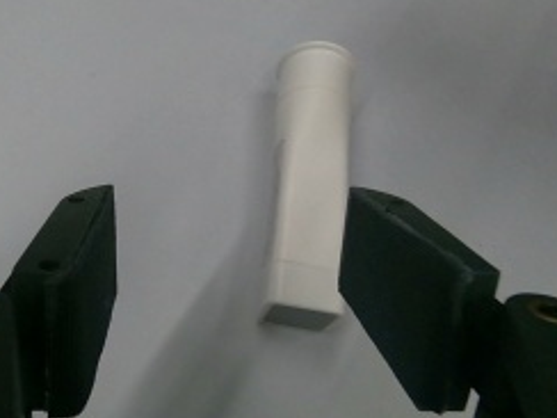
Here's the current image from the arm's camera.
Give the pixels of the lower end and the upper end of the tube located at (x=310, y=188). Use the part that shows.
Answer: (x=303, y=329) and (x=316, y=42)
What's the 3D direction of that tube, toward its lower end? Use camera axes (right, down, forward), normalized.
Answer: [-0.06, 0.87, -0.48]
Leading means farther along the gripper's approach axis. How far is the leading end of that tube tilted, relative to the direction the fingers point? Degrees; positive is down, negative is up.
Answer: -46
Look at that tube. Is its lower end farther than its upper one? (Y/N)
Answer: N
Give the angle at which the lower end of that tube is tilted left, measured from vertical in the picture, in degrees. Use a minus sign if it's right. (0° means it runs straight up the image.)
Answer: 3
